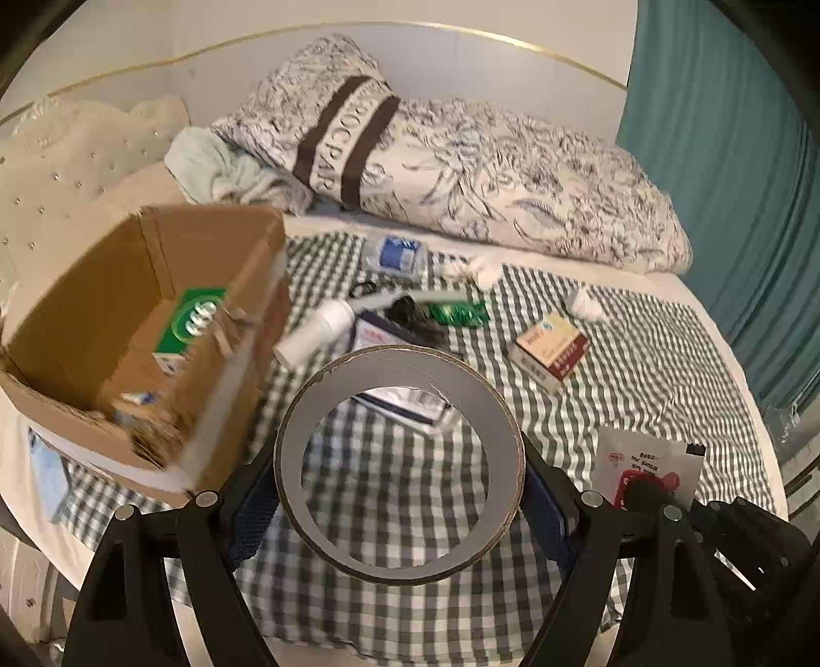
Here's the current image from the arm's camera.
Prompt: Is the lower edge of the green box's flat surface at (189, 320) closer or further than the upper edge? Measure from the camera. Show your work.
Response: Normal (right, down, forward): x=0.15, y=-0.67, z=-0.72
Result: closer

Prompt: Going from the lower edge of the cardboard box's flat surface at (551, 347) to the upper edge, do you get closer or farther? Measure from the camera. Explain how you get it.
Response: Normal (right, down, forward): x=0.12, y=-0.72, z=-0.69
Result: farther

